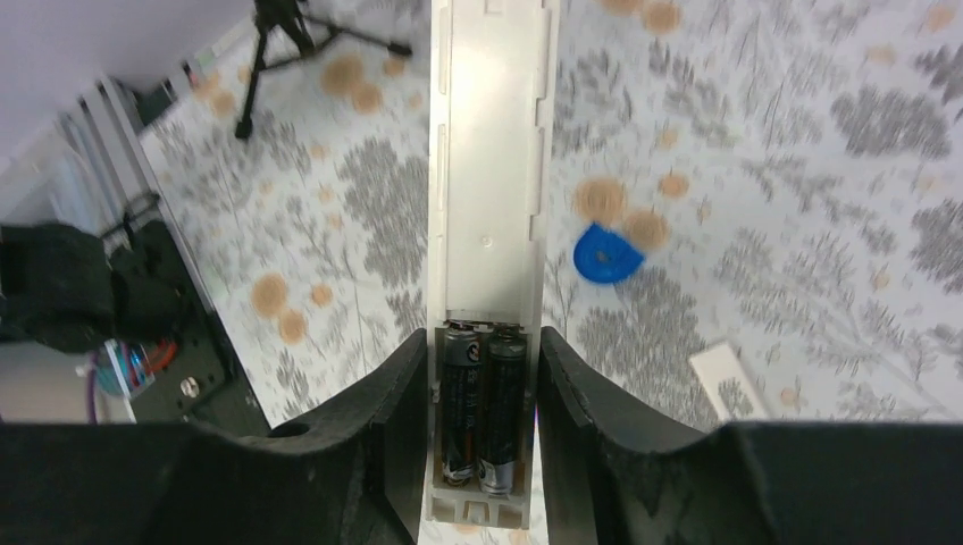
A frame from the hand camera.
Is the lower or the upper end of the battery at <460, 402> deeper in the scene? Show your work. Ends: lower <458, 485>; upper <463, 324>
Axis, upper to lower (right, down, forward): (-0.04, 0.99, 0.16)
Result: lower
